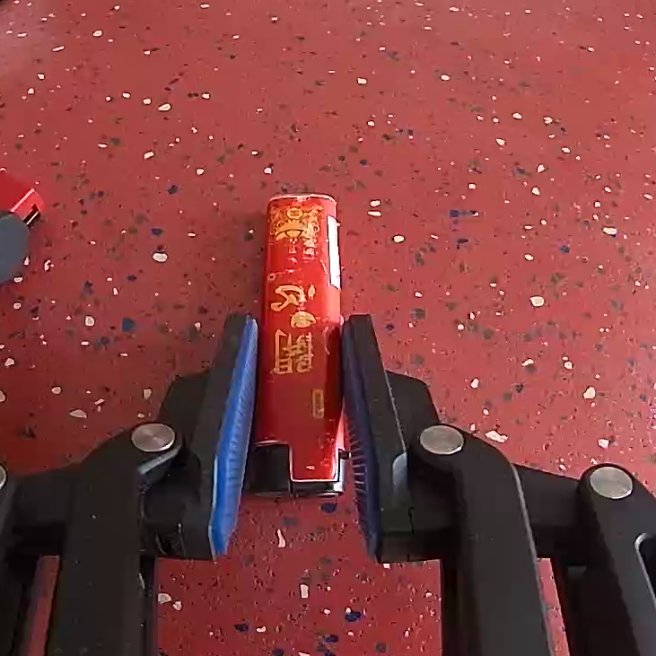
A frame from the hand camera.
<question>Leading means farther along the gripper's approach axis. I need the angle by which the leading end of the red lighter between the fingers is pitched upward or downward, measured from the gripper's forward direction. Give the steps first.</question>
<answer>Ends: upper (304, 194); lower (295, 495)
Axis, lower to upper (right, down, forward): (0.00, -0.89, 0.46)
Fingers: (-0.05, -0.48, 0.88)
Result: up by 34 degrees</answer>
